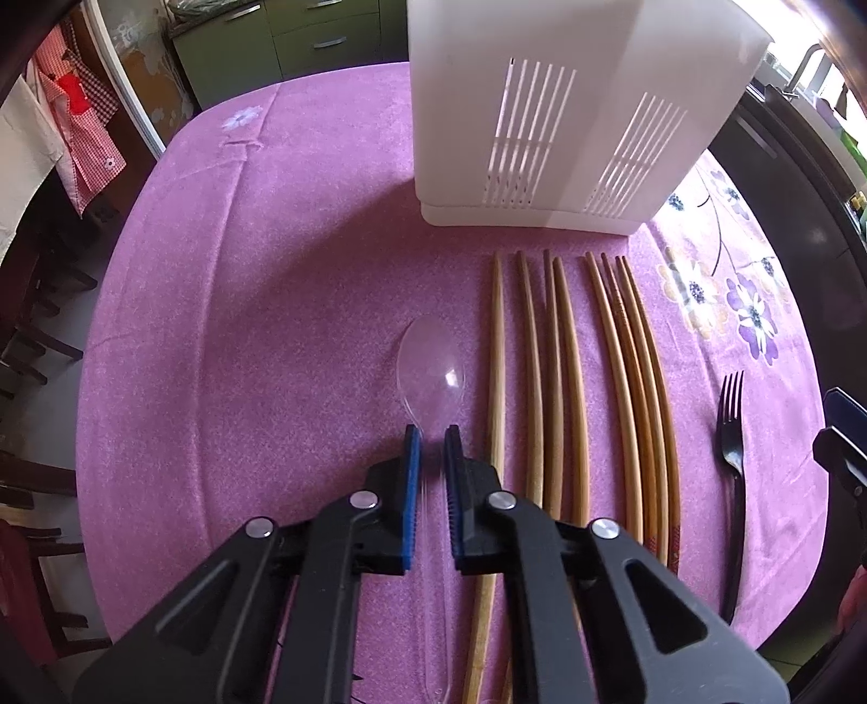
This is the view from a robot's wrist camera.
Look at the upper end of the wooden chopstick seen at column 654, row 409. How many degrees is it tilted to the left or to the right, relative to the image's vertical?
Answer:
8° to the left
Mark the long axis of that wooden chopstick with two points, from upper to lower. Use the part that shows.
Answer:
column 615, row 258 and column 661, row 564
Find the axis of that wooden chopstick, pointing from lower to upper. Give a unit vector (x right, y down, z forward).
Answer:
(-0.04, -0.94, 0.34)
